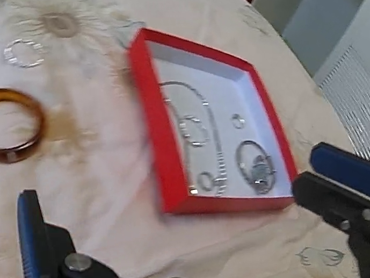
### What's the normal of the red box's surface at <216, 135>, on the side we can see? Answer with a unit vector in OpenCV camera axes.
(0.57, -0.53, -0.63)

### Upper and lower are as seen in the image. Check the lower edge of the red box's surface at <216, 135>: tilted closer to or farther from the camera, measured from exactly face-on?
closer to the camera

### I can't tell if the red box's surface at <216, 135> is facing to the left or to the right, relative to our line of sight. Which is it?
to the right

